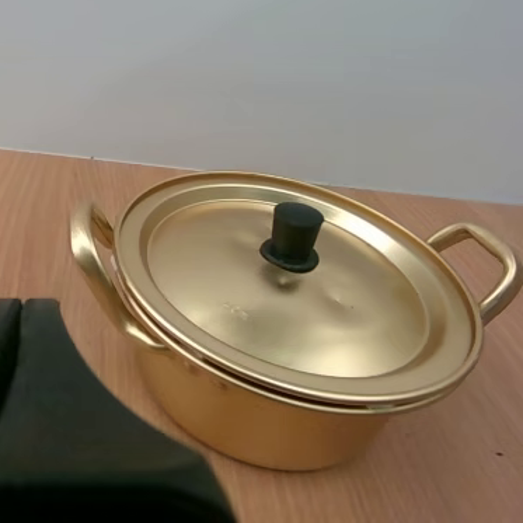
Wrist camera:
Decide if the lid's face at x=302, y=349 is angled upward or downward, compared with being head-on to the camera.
Up
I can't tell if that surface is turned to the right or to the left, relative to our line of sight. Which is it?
Right
